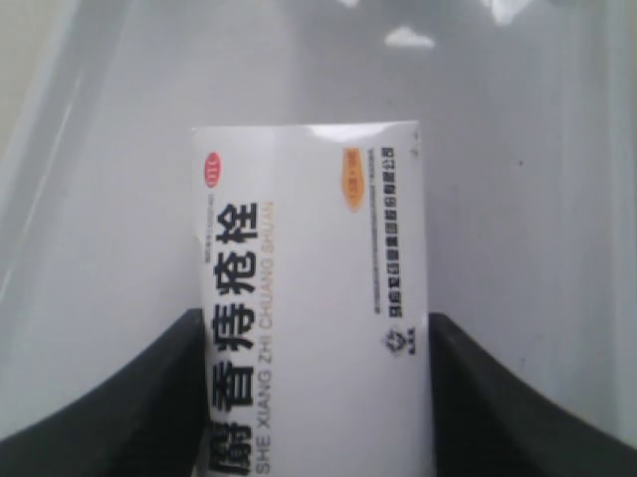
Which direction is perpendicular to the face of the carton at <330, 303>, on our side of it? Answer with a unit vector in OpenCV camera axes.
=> [-0.01, -0.13, -0.99]
